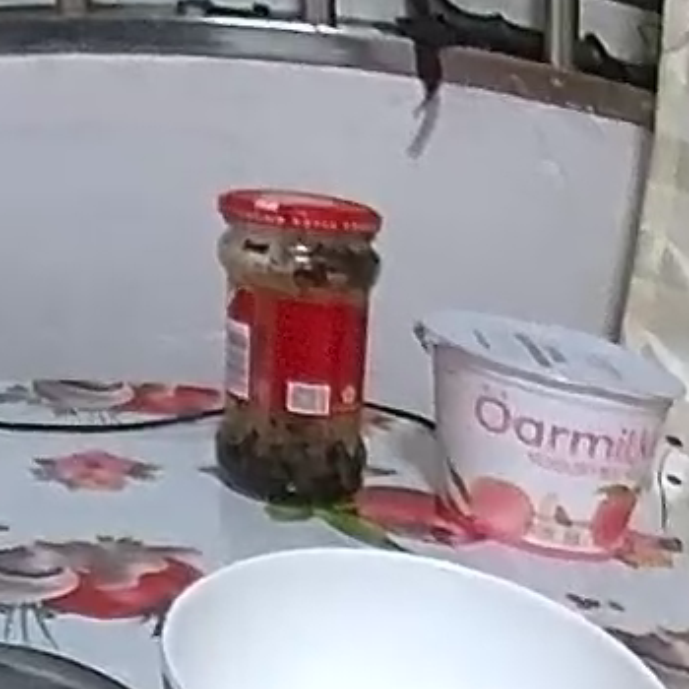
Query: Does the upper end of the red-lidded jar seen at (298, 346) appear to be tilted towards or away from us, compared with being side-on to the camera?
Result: Towards us
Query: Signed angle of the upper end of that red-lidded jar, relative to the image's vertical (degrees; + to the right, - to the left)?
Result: 2
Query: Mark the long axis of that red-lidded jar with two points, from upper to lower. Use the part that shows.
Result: (300, 191) and (290, 503)
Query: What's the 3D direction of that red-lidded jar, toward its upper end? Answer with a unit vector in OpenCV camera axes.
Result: [0.10, -0.97, -0.22]
